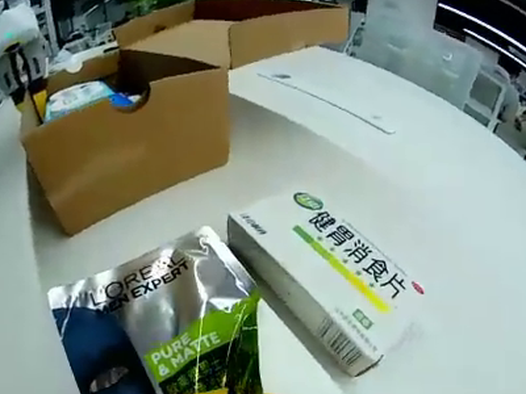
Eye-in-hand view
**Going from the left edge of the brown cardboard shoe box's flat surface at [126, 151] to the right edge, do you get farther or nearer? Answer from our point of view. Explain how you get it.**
Normal (right, down, forward): (0.64, 0.53, -0.55)
Result: Farther.

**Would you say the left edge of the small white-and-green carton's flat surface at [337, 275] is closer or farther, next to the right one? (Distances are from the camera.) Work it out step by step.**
Normal (right, down, forward): (0.09, -0.77, -0.63)
Result: Closer.

